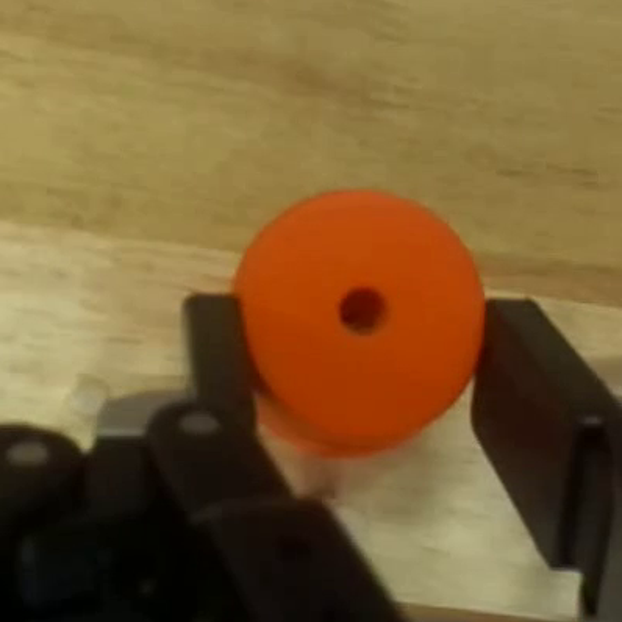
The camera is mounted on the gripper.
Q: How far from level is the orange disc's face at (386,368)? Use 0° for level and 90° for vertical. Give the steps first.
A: Normal (right, down, forward): (0.07, -0.10, -0.99)
Up: (0.24, -0.08, -0.97)
Result: 10 degrees
